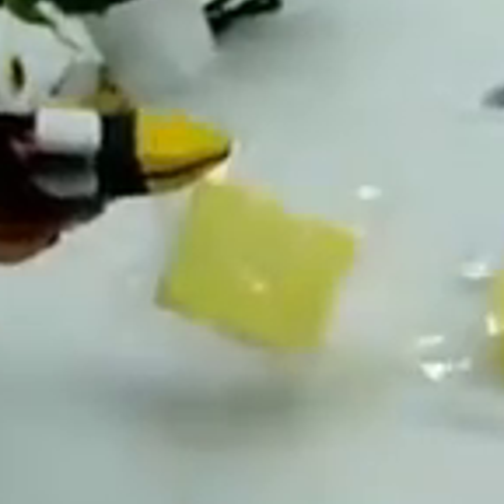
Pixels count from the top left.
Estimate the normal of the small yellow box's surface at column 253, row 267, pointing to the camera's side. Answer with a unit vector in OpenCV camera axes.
(0.19, 0.13, -0.97)
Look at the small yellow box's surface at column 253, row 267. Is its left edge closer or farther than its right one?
closer
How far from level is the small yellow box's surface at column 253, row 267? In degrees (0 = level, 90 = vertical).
69 deg
